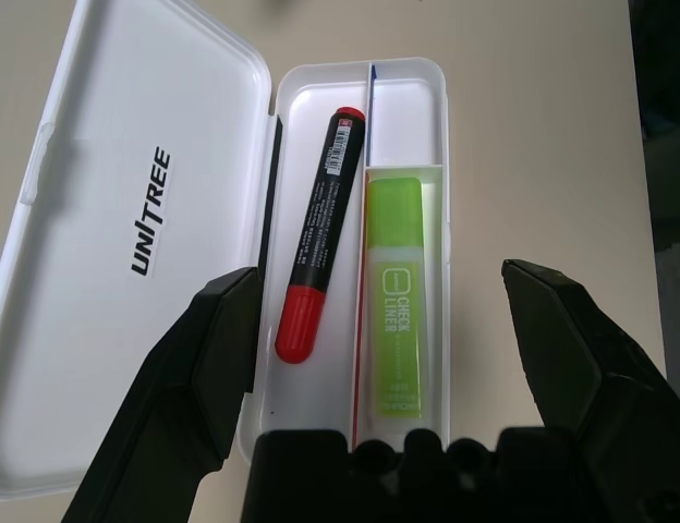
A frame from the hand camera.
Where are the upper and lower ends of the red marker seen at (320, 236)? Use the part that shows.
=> (353, 108) and (288, 362)
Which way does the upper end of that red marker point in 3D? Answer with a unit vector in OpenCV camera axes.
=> x=0.22, y=-0.94, z=0.26
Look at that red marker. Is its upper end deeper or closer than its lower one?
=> Deeper.
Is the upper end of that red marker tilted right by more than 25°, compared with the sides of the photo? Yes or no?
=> No.
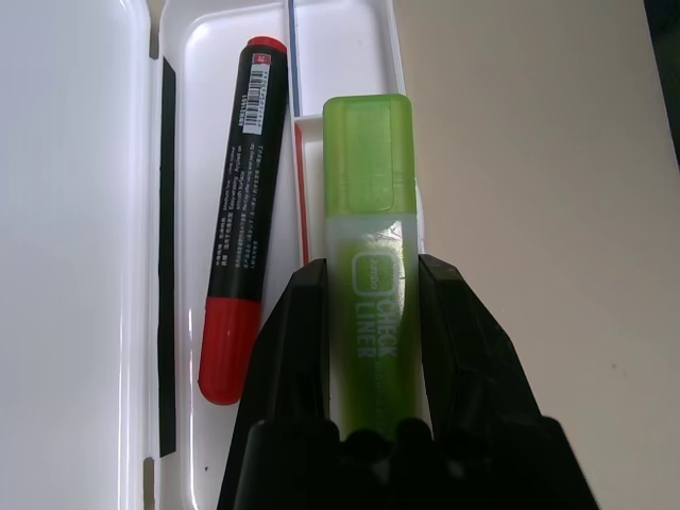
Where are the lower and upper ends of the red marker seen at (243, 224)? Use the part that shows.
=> (221, 404) and (268, 37)
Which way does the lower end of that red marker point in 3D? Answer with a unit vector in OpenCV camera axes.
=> x=-0.08, y=0.98, z=-0.19
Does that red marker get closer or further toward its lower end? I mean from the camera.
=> Closer.
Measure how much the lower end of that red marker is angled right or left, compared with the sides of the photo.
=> 7° left.
